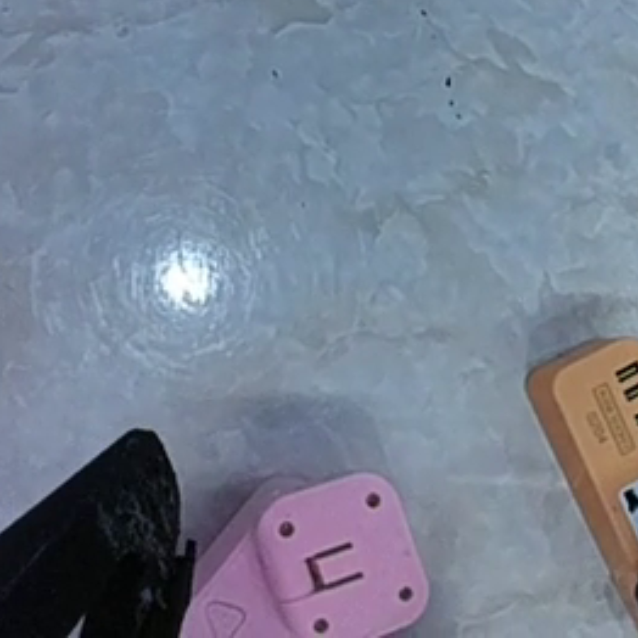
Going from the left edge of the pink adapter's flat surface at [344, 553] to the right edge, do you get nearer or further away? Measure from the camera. Further away
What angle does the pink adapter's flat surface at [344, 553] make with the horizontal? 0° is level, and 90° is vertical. 9°
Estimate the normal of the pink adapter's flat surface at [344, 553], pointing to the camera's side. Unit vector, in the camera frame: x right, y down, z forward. x=0.28, y=-0.13, z=-0.95
